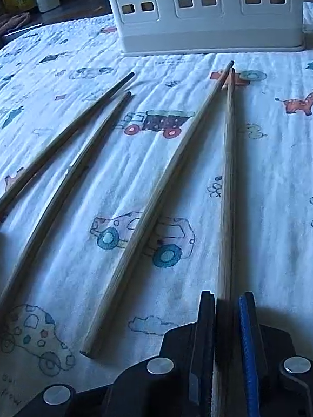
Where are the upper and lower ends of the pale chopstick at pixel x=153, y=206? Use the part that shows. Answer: x=231, y=61 and x=87, y=356
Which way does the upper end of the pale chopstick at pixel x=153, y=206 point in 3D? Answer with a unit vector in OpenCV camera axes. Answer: [0.36, -0.75, 0.55]
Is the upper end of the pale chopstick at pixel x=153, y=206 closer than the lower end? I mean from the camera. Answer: No
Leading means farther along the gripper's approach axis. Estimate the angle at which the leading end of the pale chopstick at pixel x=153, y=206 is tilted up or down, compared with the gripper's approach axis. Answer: Up by 38°
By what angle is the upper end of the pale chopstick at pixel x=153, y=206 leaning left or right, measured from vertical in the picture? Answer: Right by 26°
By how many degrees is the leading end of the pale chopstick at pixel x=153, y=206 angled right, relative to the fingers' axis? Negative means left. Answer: 18
